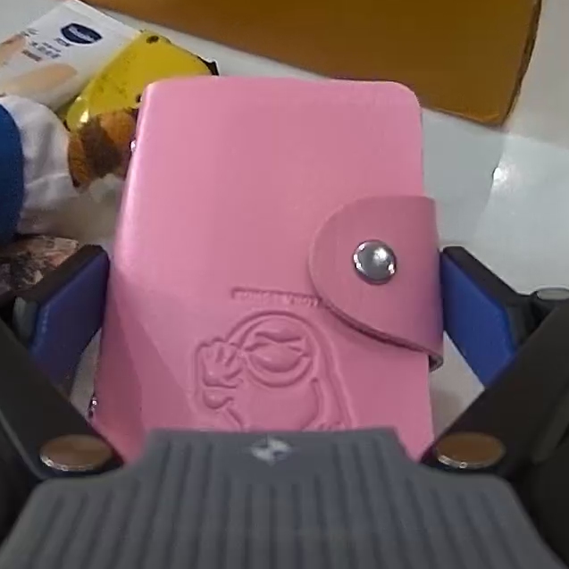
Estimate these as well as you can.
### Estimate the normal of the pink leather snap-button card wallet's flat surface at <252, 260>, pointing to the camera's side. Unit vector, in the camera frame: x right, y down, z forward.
(0.01, -0.31, -0.95)

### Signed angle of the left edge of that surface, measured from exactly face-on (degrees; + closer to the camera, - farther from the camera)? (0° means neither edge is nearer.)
-2

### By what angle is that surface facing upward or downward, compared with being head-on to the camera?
Up by 20 degrees.

